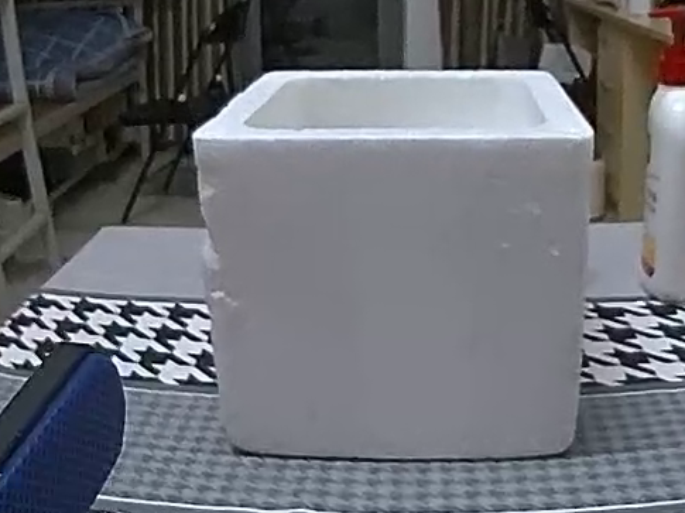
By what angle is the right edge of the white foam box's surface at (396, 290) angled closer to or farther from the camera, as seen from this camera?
3 degrees closer

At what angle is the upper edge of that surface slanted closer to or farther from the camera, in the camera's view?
23 degrees closer

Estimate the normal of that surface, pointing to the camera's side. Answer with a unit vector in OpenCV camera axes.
x=-0.11, y=0.36, z=-0.93

